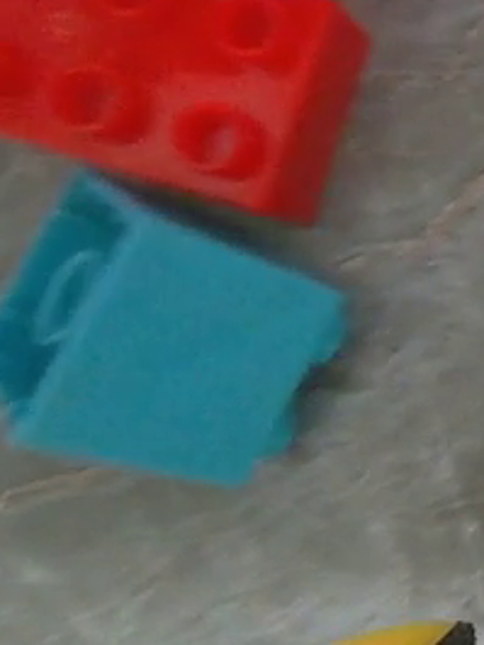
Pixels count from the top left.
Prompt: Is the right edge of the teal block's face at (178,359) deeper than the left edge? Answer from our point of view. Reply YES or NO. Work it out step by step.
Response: Normal (right, down, forward): (0.26, 0.34, -0.91)
Result: YES

